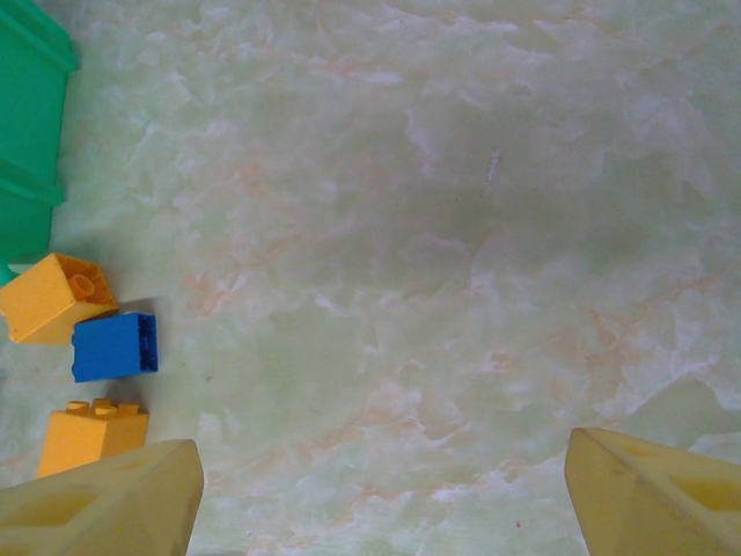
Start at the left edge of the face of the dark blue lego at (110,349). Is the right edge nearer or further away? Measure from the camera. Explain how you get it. Normal (right, down, forward): [-0.16, -0.16, -0.97]
Result: Nearer
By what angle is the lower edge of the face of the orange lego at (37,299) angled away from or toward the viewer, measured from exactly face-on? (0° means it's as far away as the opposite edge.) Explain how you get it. Normal (right, down, forward): [-0.16, -0.15, -0.98]
Result: Toward by 9 degrees
